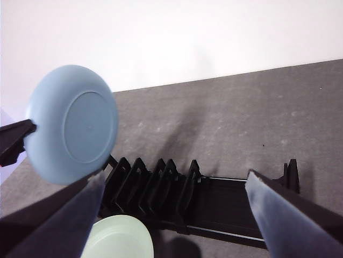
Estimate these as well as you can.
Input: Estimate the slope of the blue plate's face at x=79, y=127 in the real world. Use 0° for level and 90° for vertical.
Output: 85 deg
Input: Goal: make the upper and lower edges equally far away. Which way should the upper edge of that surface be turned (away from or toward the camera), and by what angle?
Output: Turn it 5 deg away from the camera
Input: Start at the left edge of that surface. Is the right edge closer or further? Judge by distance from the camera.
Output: Further
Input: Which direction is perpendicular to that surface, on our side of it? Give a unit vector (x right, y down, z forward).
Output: [0.87, 0.06, -0.48]
